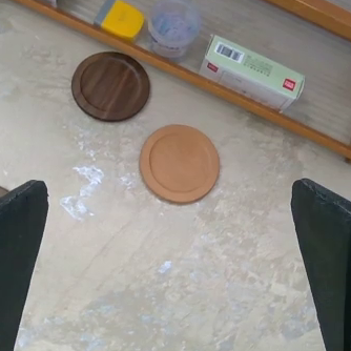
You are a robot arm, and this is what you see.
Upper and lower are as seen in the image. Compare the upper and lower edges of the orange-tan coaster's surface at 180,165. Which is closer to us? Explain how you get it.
Normal (right, down, forward): x=0.17, y=-0.28, z=-0.95
Result: The lower edge
